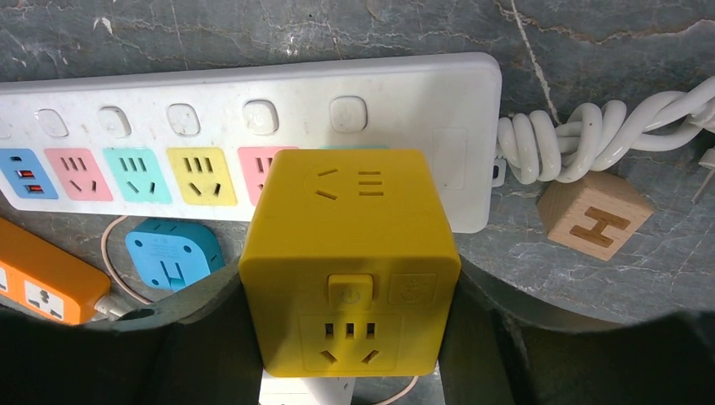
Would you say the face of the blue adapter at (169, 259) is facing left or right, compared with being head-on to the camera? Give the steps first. Normal (right, down, forward): (-0.22, 0.49, -0.84)
Result: left
